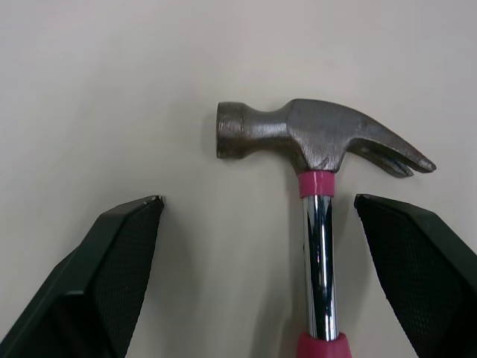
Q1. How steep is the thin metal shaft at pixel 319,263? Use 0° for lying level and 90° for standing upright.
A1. 1°

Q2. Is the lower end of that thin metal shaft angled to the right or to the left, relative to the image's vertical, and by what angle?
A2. 2° right

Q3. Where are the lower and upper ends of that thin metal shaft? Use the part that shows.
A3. 322,340 and 317,195

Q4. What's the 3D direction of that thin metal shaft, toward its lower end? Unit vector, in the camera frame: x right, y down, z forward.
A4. [-0.01, 0.98, -0.19]

